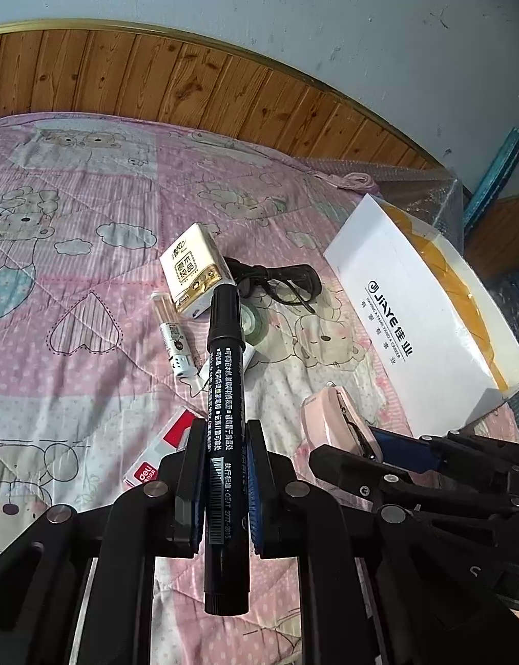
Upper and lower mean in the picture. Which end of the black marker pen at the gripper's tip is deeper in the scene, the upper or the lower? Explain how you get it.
Ends: upper (225, 282); lower (227, 615)
Axis, lower to upper (right, down, forward): (-0.07, -0.79, 0.61)
Result: The upper end.
